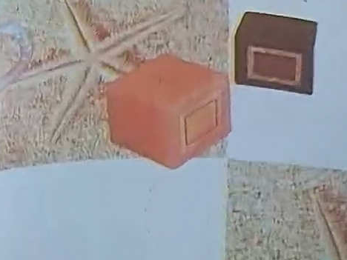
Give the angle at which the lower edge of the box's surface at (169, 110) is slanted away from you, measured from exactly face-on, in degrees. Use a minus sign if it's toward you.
-23
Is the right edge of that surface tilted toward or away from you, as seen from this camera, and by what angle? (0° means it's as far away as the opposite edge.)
6° toward me
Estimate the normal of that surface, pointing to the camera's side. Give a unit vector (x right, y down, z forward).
x=-0.09, y=-0.35, z=-0.93
